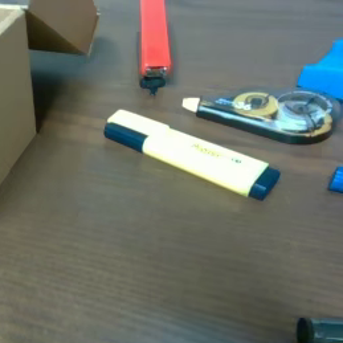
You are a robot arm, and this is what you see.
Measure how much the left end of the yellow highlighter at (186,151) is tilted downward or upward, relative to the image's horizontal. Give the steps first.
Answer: Ends: left (108,119); right (273,187)
Result: Upward by 22 degrees
